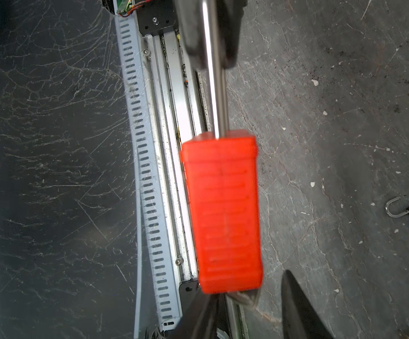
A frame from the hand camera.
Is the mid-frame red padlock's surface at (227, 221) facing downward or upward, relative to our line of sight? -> downward
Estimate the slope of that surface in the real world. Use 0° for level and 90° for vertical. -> 21 degrees
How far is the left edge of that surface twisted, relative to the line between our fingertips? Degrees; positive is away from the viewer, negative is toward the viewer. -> -5
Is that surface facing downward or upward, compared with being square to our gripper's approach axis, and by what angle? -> 12 degrees upward
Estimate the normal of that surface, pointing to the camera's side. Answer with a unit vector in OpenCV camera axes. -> x=-0.14, y=0.26, z=-0.96
